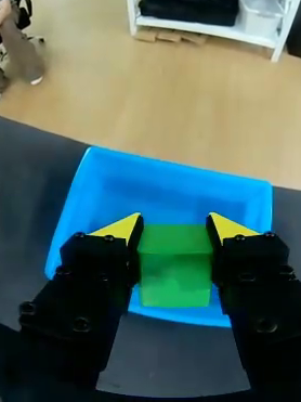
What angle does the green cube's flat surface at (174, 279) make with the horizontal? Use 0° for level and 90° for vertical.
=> 16°
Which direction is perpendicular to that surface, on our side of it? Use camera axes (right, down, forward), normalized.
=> [-0.02, 0.00, -1.00]
